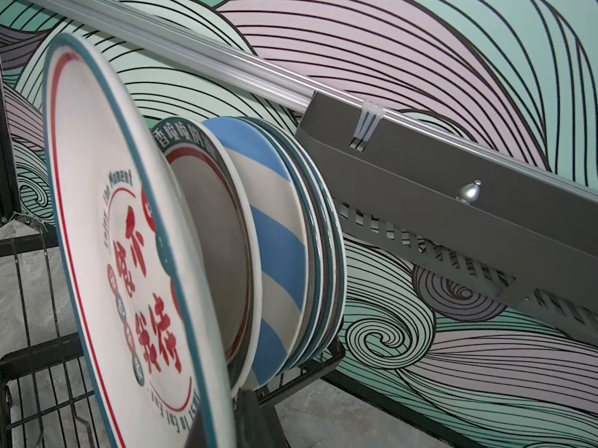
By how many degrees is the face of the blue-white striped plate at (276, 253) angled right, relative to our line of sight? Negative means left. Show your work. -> Normal (right, down, forward): [-0.55, 0.02, -0.83]
Result: -38
